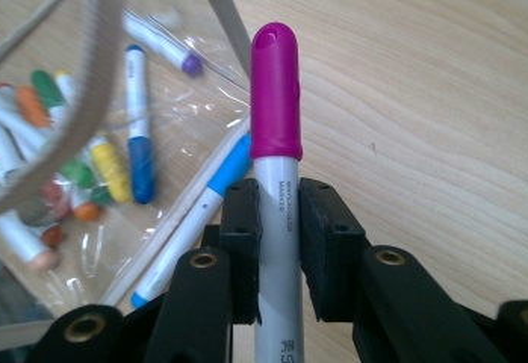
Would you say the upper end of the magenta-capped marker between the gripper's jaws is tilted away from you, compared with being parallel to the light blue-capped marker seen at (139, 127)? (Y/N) N
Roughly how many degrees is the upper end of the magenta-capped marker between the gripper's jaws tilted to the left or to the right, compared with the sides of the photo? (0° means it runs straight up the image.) 1° left
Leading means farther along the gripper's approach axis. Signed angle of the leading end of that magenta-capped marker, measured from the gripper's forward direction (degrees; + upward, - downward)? 64
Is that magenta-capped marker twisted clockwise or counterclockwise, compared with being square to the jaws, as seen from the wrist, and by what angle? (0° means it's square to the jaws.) 1° CCW
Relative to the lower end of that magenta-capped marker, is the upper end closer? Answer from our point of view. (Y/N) N
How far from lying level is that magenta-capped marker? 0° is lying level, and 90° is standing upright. 9°
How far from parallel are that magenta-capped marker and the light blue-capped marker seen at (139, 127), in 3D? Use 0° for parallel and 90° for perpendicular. 16°
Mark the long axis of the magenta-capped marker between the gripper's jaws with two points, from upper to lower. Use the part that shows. (274, 23) and (277, 160)
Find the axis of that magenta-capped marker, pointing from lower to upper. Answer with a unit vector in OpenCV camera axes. (-0.01, -0.99, 0.14)
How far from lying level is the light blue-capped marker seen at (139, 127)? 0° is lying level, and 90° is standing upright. 2°
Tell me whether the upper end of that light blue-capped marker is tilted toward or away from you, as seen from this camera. away
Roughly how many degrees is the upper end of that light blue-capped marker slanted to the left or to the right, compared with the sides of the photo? 4° left
